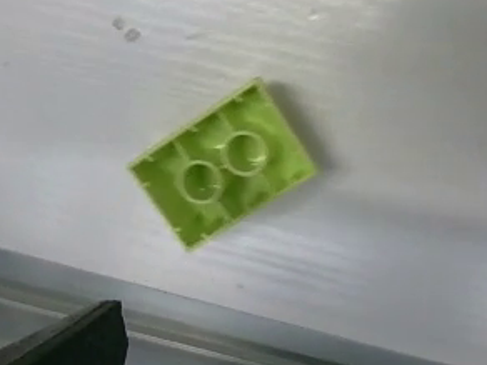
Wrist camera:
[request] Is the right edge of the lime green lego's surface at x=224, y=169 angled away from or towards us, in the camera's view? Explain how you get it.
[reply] Normal (right, down, forward): x=-0.19, y=0.17, z=-0.97
Result: Towards.
